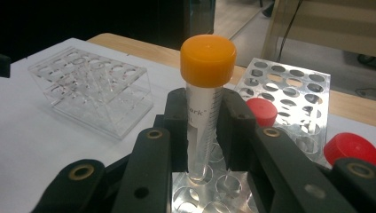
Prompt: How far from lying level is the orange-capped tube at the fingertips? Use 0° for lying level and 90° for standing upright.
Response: 83 deg

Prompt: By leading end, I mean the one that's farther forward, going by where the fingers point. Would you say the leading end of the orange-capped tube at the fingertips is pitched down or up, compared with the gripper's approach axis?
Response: down

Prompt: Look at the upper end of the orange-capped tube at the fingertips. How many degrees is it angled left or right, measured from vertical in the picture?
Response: 7 deg right

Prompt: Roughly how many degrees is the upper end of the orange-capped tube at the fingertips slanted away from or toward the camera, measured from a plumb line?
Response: 6 deg toward

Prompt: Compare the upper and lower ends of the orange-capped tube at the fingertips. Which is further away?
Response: lower

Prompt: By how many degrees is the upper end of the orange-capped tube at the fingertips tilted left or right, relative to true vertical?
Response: 2 deg right

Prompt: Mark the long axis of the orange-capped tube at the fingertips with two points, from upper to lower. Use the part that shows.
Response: x=212, y=35 and x=194, y=180

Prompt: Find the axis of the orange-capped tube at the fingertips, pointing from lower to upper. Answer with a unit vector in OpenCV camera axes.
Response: [0.02, -0.65, -0.76]

